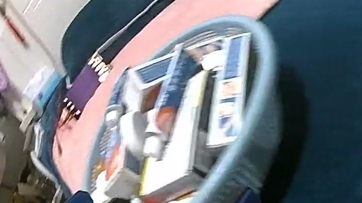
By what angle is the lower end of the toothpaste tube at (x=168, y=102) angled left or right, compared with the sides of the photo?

21 degrees left

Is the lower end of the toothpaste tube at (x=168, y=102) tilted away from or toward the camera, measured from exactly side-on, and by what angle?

30 degrees toward

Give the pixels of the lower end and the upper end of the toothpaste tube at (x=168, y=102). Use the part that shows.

(x=149, y=157) and (x=190, y=49)

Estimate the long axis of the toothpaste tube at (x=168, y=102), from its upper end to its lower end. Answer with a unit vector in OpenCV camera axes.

(-0.32, 0.81, -0.50)

